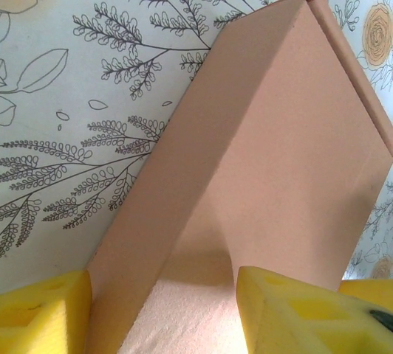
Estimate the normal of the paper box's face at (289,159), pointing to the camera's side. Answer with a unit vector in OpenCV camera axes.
x=0.59, y=0.15, z=-0.79

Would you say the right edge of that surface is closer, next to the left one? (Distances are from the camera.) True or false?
false

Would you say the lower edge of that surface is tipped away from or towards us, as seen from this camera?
away

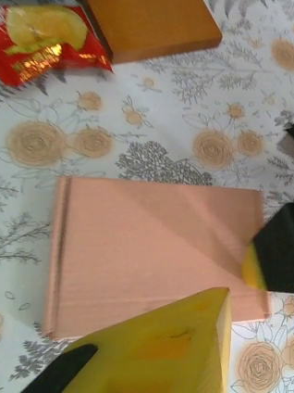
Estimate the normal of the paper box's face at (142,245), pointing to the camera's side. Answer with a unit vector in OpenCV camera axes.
x=0.07, y=-0.26, z=-0.96

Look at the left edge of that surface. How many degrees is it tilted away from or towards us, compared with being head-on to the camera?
towards by 4 deg

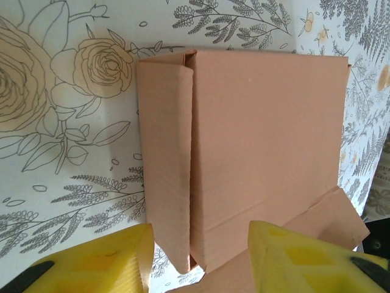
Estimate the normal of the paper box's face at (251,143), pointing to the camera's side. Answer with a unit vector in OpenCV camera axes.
x=0.61, y=0.19, z=-0.77

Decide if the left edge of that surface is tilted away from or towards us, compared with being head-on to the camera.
towards

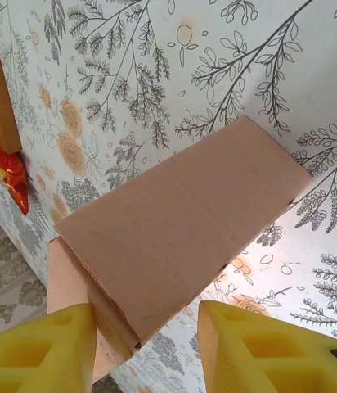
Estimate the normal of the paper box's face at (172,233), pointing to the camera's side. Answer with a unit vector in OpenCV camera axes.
x=0.30, y=-0.53, z=-0.79

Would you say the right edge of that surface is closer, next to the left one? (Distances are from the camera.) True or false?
false

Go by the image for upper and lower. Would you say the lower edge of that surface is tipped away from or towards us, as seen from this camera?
towards

